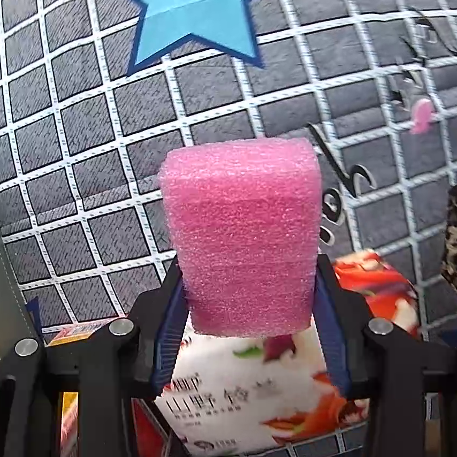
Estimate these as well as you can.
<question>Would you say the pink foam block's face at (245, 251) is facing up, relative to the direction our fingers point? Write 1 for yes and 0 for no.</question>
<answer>0</answer>
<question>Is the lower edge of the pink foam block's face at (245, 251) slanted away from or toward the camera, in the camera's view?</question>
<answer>away</answer>
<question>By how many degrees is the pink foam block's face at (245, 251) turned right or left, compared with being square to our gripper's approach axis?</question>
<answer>right by 2°</answer>
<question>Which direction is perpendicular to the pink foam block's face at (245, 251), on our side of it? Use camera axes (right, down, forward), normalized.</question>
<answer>[-0.02, 0.57, -0.82]</answer>
